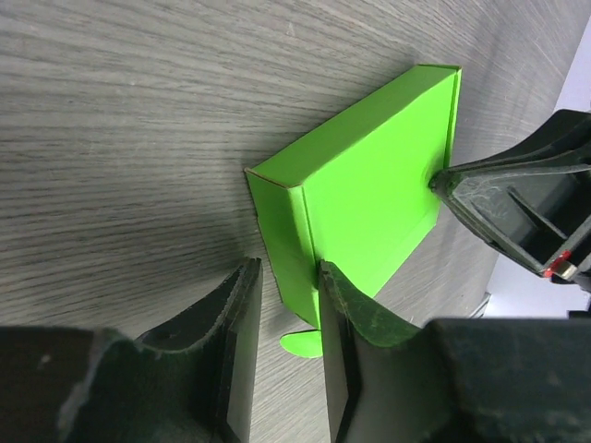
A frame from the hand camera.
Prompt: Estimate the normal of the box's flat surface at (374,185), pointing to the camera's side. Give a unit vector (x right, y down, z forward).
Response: (0.73, 0.34, -0.59)

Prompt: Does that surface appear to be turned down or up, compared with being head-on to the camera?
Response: Down.

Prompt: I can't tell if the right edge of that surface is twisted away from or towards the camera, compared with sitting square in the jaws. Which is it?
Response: Away from the camera.

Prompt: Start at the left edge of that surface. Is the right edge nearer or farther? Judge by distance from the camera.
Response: Farther.

